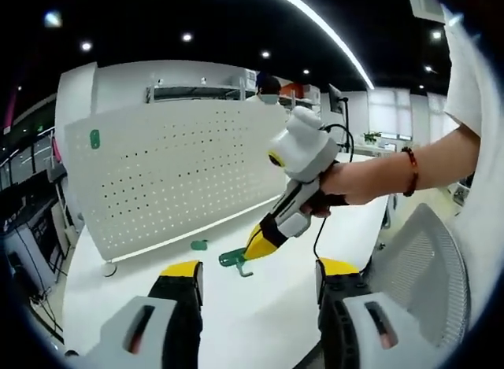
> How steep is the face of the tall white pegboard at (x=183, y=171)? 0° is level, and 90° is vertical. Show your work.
Normal (right, down, forward): [0.64, 0.20, -0.74]
Up: [-0.07, -0.95, -0.32]
Result: 90 deg.
